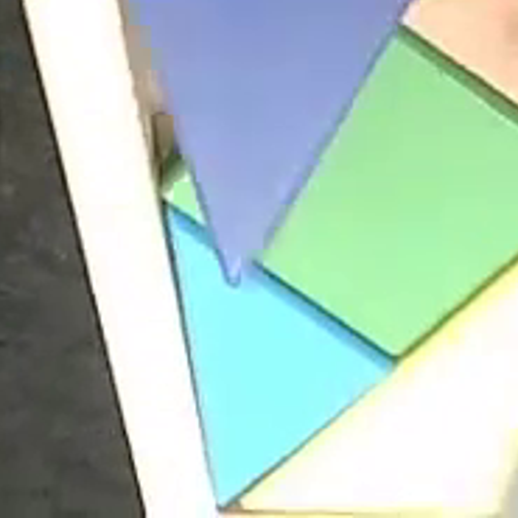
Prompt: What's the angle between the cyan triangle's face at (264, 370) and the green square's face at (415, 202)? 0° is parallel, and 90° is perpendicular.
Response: 2 deg

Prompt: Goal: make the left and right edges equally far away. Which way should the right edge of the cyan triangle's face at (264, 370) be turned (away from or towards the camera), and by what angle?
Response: turn it 4 deg away from the camera

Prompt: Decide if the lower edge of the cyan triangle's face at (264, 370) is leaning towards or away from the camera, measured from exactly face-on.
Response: away from the camera

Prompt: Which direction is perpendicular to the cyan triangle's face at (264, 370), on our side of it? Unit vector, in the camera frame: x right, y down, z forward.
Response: (-0.05, 0.67, -0.74)

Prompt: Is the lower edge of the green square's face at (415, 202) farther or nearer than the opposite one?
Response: farther

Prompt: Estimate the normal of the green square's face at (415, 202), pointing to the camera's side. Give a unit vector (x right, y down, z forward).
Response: (-0.03, 0.66, -0.75)

